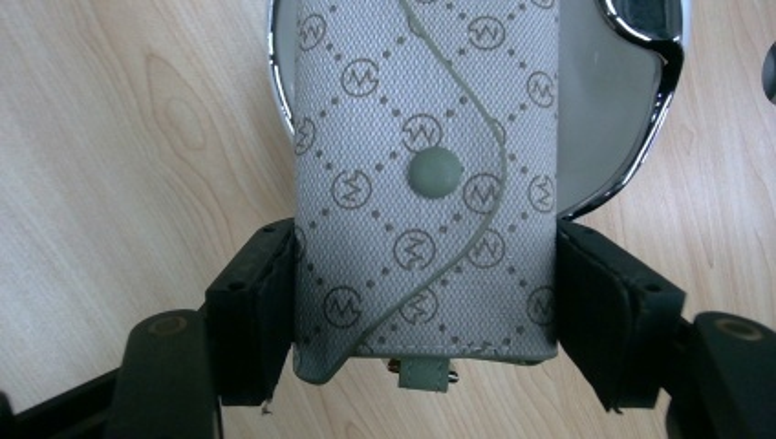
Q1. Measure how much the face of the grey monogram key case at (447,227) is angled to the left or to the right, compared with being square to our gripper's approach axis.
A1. 3 degrees right

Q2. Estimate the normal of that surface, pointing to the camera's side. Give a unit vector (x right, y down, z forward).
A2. x=0.06, y=0.00, z=-1.00

